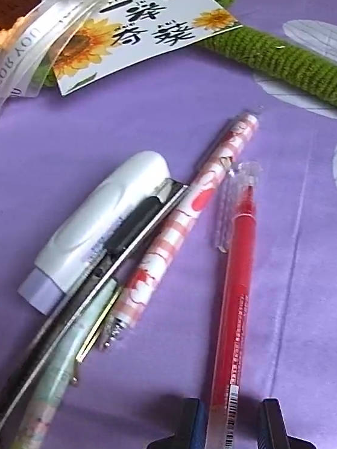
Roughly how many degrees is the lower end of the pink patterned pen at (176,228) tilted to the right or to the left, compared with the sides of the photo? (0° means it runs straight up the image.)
left by 32 degrees
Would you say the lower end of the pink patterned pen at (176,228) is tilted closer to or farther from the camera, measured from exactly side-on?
closer
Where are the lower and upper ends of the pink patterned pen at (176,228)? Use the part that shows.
(106,348) and (254,114)
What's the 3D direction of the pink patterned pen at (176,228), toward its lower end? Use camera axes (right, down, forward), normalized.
[-0.48, 0.76, -0.43]
